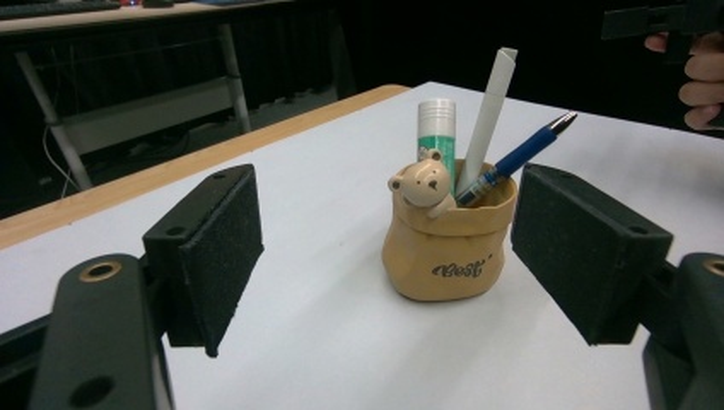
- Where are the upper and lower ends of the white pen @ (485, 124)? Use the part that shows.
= (509, 48) and (463, 192)
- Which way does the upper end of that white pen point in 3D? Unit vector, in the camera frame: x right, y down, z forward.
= [0.19, -0.90, -0.39]
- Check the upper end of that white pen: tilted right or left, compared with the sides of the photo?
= Right.
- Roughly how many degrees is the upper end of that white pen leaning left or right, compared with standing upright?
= 9 degrees right.
